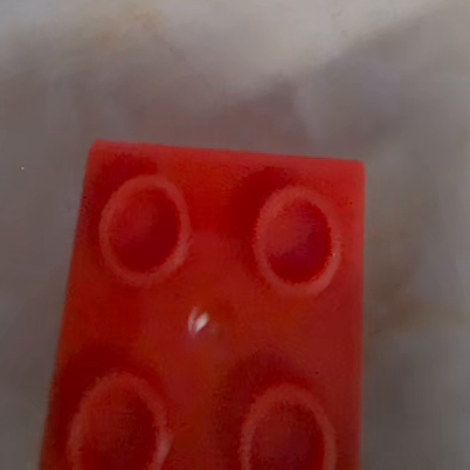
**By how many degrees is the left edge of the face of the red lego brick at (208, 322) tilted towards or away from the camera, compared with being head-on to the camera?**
0°.

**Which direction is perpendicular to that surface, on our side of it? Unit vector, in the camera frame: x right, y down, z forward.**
x=0.02, y=0.02, z=-1.00

